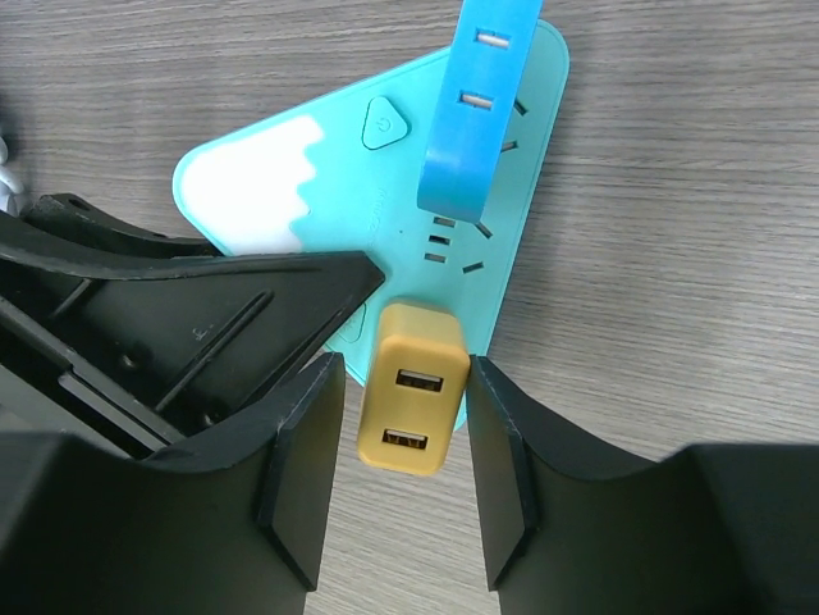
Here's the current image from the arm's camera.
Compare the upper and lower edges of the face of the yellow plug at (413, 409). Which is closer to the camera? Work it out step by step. Normal (right, down, forward): [-0.01, 0.26, -0.97]
Result: upper
